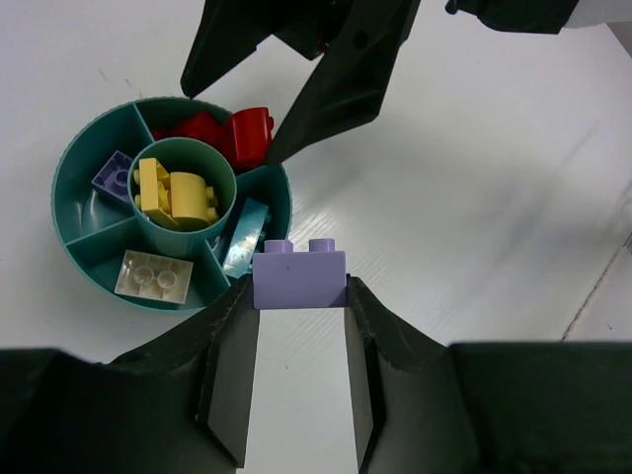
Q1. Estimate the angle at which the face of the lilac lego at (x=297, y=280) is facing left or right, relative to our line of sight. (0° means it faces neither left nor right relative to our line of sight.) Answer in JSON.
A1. {"direction": "left", "degrees": 3}

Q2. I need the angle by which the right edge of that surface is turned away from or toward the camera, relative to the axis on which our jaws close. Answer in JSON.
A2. {"direction": "none", "degrees": 0}

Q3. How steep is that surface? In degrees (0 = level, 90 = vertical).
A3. 24 deg

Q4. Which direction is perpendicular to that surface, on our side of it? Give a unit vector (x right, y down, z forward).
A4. x=0.00, y=-0.02, z=-1.00

